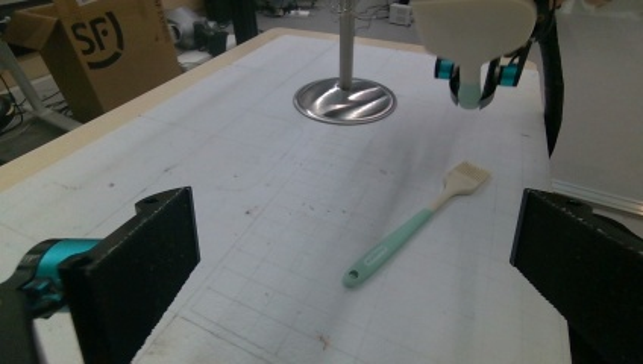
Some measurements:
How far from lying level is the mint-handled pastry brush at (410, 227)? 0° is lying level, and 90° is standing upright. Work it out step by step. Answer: Ends: right (480, 165); left (344, 285)
Axis, left to right (right, down, forward): (0.73, -0.44, 0.53)
Up: (-0.01, -0.76, -0.65)
Result: 1°
